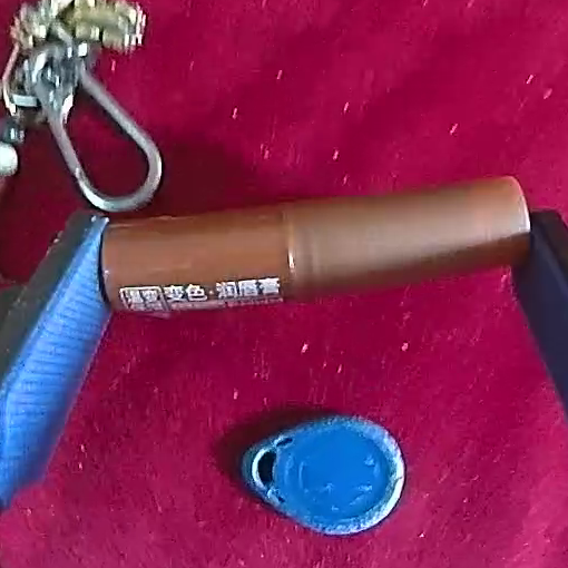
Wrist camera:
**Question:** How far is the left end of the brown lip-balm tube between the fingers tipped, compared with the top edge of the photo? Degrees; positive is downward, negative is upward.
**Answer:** 8

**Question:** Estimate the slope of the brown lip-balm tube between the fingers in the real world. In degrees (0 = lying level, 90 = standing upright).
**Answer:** 1 deg.

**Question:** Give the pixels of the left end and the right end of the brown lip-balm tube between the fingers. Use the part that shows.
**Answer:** (101,274) and (528,214)

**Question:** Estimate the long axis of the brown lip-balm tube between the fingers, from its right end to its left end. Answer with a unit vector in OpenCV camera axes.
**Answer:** x=-0.99, y=0.14, z=0.03

